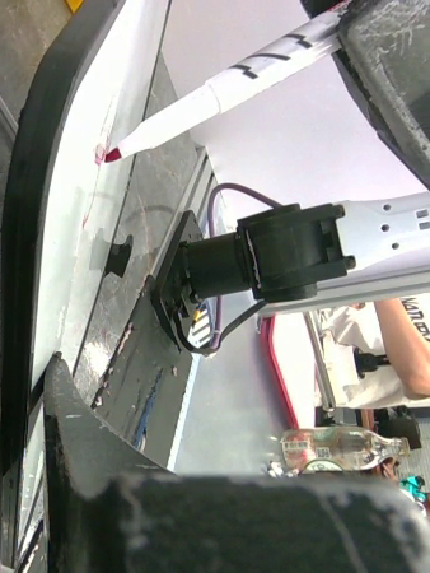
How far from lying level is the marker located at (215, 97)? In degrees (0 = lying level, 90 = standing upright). 69°
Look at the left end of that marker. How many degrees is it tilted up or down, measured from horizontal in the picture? 31° down
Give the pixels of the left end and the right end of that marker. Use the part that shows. (105, 162) and (353, 15)
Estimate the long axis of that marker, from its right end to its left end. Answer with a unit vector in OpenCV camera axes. x=-0.89, y=0.45, z=-0.02
